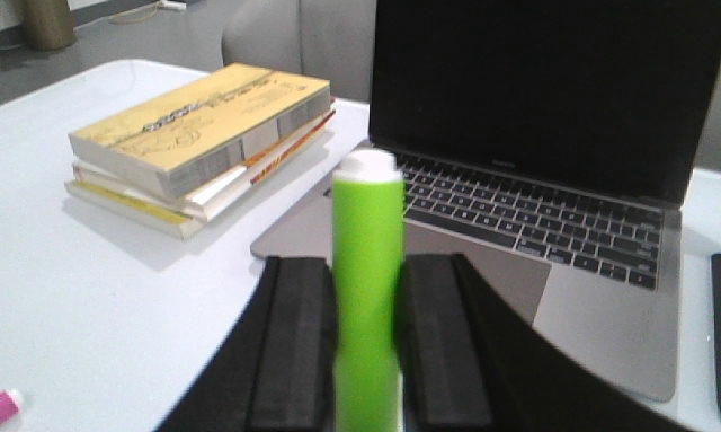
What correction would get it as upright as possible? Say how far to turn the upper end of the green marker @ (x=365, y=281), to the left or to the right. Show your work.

Ends: upper (x=363, y=149); lower (x=368, y=431)
Axis, lower to upper (right, down, forward): [-0.02, -0.97, -0.24]
Up: [-0.05, -0.80, -0.60]
Result: turn it 2 degrees left

